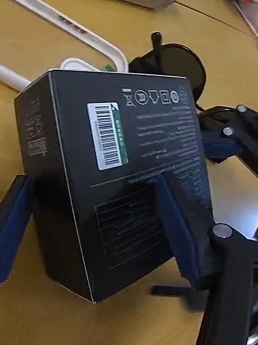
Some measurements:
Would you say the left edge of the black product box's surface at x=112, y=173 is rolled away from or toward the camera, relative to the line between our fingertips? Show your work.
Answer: Normal (right, down, forward): (0.64, 0.01, -0.77)
Line between the fingertips: (0.99, -0.01, 0.14)
Result: Toward
